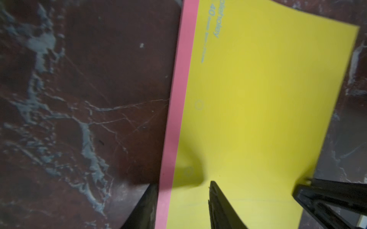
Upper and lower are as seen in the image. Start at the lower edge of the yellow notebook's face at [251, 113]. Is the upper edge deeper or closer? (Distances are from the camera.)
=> closer
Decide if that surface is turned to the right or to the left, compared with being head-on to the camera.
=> right
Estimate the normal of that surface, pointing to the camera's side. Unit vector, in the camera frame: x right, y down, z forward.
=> (0.20, 0.18, -0.96)
